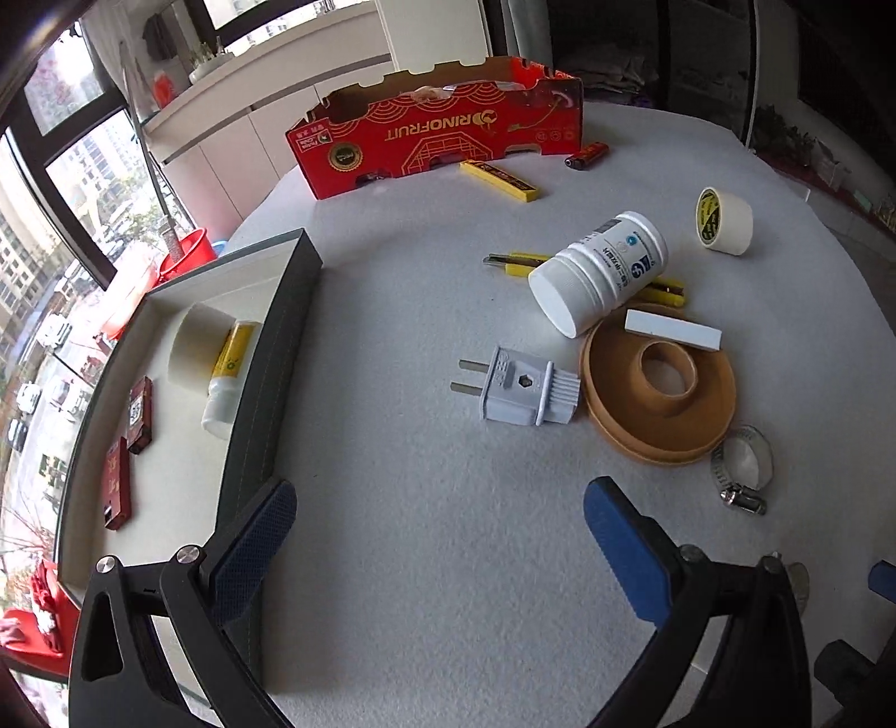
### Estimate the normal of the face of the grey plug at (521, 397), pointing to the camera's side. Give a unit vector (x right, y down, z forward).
[-0.05, -0.52, -0.85]

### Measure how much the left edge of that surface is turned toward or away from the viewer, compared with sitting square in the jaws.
Away by 5 deg

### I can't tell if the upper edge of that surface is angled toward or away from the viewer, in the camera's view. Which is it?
Away

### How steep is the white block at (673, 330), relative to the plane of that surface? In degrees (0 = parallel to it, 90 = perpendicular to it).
17 deg

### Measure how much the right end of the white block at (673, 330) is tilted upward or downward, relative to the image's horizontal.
Down by 14 deg

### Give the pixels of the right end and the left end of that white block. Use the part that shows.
(721, 343) and (625, 319)

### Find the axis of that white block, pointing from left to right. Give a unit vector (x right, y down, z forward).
[0.83, 0.21, -0.52]

